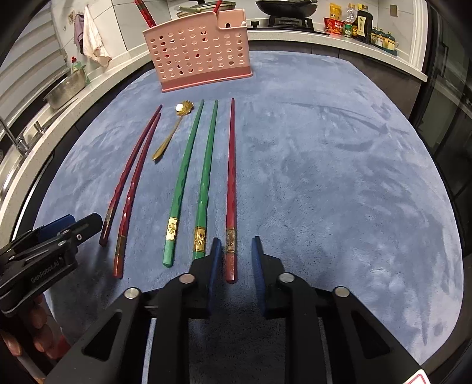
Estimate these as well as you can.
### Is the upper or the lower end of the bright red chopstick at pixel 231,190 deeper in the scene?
The upper end

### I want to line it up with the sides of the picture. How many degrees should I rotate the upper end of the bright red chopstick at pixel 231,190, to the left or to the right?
Turn it 1° to the left

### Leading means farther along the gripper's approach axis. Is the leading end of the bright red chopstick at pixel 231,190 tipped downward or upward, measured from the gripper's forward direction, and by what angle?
43° upward

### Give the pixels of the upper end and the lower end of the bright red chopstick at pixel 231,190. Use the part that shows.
232,98 and 231,283

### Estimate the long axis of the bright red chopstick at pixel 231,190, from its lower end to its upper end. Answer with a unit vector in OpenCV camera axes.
x=-0.01, y=-0.82, z=0.57

